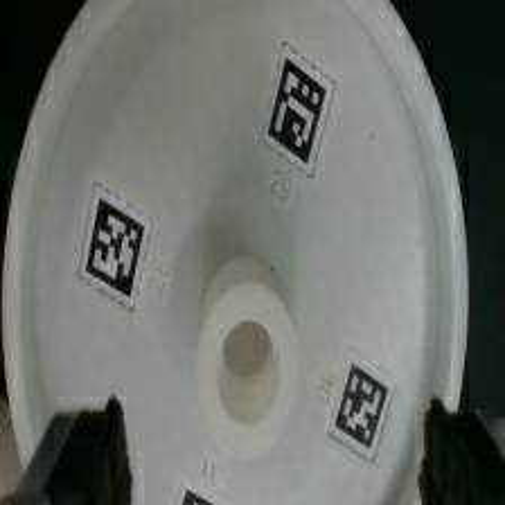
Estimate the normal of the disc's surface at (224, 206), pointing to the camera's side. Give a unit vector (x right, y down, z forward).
x=0.09, y=0.25, z=-0.96
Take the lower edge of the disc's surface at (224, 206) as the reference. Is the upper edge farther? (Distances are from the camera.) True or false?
False.
